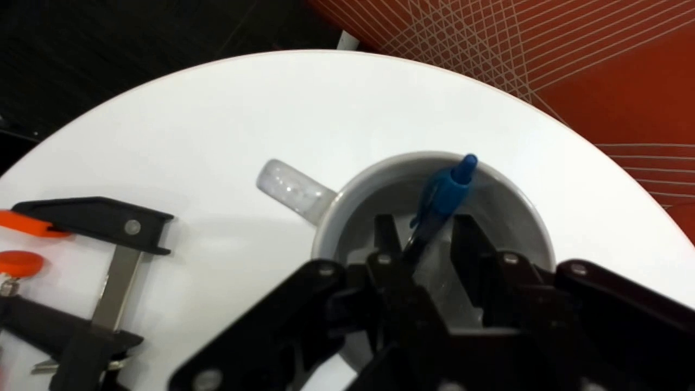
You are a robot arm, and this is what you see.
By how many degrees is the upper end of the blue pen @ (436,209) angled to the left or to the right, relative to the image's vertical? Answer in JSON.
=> {"direction": "right", "degrees": 30}
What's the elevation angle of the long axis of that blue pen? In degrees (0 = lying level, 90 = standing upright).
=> 55 deg
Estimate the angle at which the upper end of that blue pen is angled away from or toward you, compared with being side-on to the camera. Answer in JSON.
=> {"direction": "toward", "degrees": 47}
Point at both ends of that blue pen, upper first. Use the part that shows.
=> (469,152) and (404,264)
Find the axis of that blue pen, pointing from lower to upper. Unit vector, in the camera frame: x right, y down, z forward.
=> (0.19, -0.63, -0.75)
